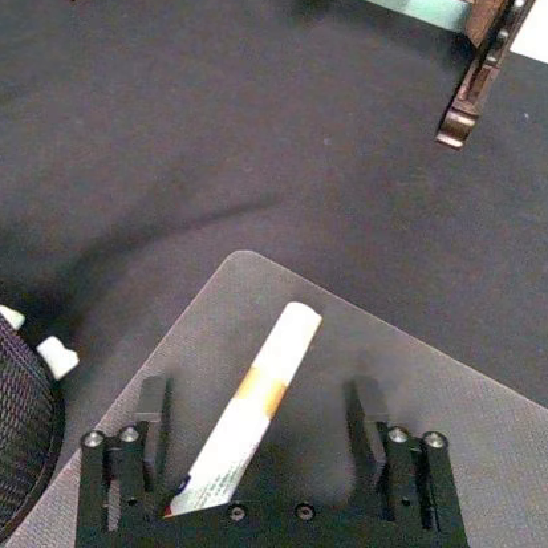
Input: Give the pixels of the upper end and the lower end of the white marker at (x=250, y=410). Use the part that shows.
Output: (x=307, y=306) and (x=186, y=527)
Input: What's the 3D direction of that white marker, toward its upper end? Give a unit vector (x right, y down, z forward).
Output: (0.45, -0.74, 0.50)
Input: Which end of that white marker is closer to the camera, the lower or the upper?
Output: the lower end
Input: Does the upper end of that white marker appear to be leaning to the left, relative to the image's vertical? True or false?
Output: false
